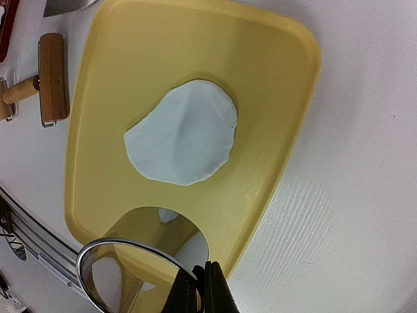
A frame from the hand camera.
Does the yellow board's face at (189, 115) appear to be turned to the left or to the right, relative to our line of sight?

left

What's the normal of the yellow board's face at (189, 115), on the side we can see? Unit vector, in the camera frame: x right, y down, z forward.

(-0.24, 0.21, -0.95)

